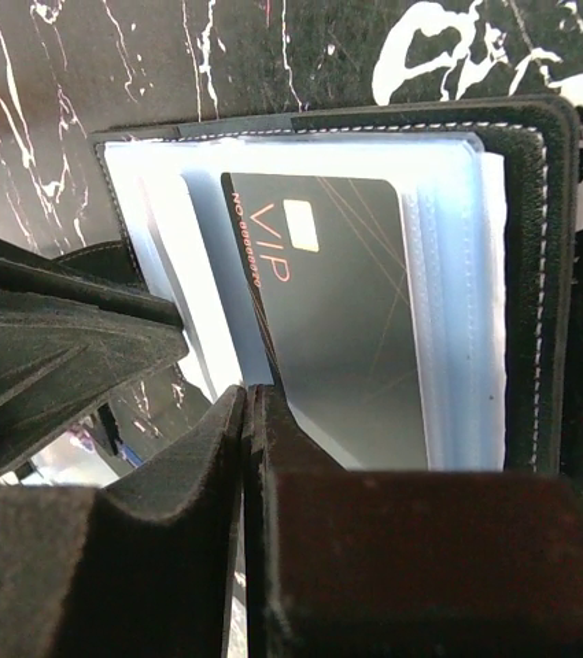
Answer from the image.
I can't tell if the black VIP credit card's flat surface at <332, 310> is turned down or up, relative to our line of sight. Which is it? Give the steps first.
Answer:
Normal (right, down, forward): [-0.72, 0.44, -0.54]
Result: down
